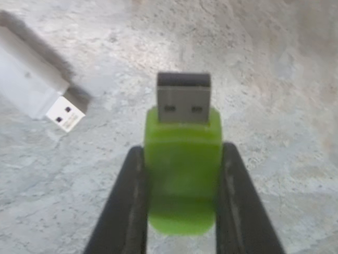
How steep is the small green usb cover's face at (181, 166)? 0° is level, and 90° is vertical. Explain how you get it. Normal (right, down, forward): [-0.06, 0.49, -0.87]
Up: [-0.08, 0.61, -0.79]
Result: 9 degrees
